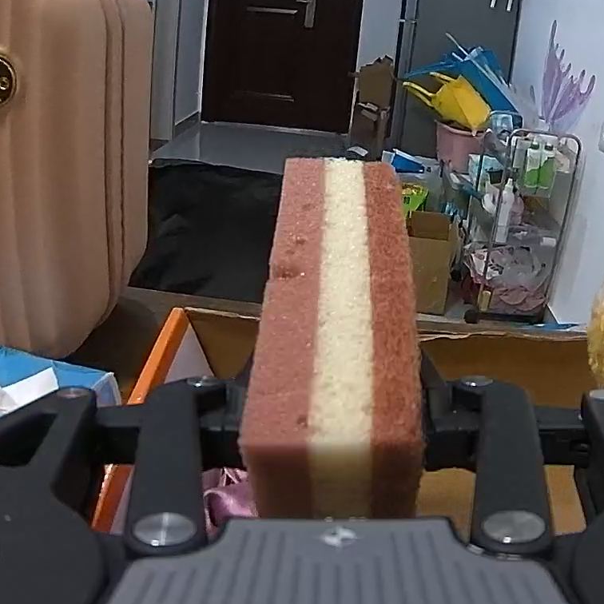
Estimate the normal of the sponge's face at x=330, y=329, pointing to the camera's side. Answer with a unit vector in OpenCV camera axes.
(-0.07, -0.75, -0.66)

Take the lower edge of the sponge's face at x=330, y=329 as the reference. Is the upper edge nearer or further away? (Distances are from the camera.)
further away

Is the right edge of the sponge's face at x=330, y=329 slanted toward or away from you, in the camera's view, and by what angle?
toward me by 4°

